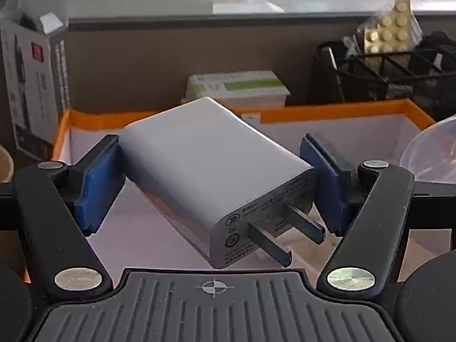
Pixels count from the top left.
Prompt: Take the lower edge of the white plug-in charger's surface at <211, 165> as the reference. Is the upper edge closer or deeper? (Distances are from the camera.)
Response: Deeper.

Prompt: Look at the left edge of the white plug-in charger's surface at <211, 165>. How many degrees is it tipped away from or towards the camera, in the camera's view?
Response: 6° away from the camera.

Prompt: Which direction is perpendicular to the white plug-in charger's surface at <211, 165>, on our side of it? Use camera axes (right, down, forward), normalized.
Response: [-0.06, -0.70, -0.71]

